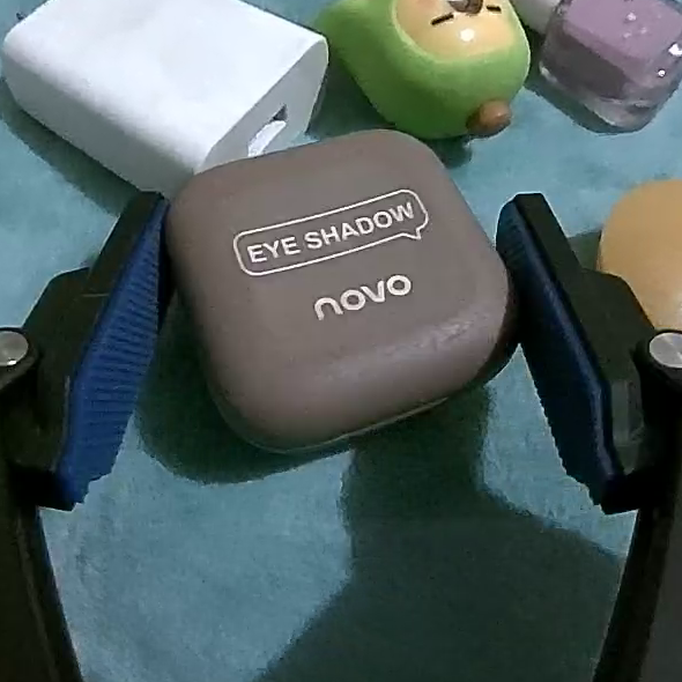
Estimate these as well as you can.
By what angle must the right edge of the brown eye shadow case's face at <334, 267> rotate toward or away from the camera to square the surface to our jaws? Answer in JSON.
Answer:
{"turn": "toward", "degrees": 2}
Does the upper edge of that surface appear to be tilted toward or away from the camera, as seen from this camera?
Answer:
Away
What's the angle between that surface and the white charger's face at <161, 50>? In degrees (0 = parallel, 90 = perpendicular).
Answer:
5°
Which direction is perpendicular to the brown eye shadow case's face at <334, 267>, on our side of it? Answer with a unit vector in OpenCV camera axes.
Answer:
x=0.06, y=-0.32, z=-0.95
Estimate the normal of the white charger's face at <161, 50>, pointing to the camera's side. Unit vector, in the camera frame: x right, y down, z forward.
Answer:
x=0.05, y=-0.40, z=-0.91
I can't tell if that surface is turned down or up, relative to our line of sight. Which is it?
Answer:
Up
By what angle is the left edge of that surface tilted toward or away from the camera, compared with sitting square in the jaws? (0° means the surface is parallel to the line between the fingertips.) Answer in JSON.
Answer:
{"direction": "toward", "degrees": 2}
